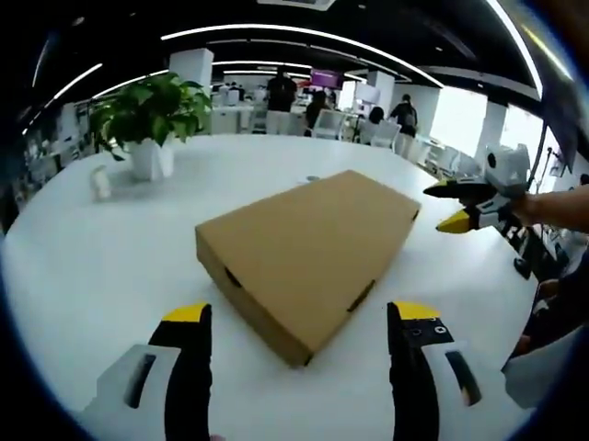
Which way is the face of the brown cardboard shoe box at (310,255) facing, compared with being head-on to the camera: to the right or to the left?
Right.
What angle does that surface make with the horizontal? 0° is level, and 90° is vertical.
1 deg.
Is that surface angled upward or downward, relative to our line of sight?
Up.
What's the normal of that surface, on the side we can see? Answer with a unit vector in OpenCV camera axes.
x=0.11, y=-0.80, z=-0.59
